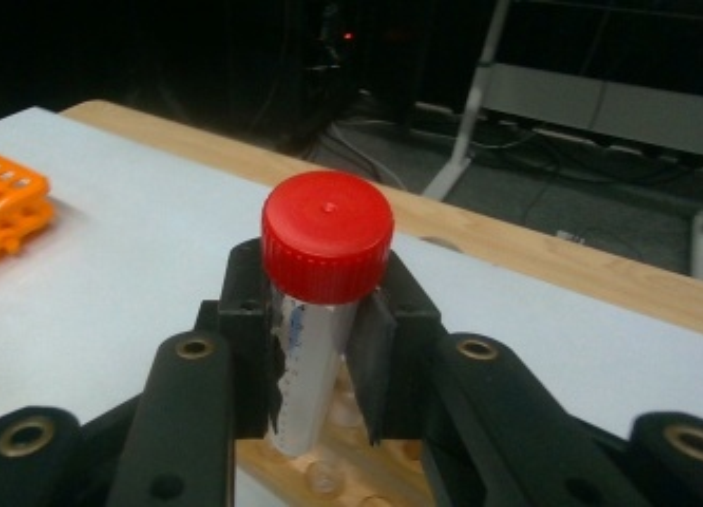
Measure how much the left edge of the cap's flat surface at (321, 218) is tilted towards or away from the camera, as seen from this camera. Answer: 0°
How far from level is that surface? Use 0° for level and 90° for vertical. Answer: 14°
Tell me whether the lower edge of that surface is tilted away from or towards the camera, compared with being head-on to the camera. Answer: Towards
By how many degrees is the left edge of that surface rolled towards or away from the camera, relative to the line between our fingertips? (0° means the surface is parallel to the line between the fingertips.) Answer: 6° away
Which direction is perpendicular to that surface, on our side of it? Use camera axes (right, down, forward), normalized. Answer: x=0.06, y=-0.59, z=-0.80
